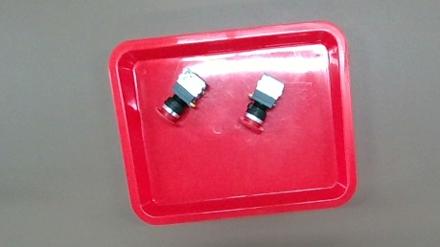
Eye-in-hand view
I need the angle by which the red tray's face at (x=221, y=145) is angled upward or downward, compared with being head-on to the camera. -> Downward by 4 deg
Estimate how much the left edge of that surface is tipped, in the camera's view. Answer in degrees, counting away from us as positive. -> 7
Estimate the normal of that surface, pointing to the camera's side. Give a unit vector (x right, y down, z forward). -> x=-0.13, y=0.02, z=-0.99
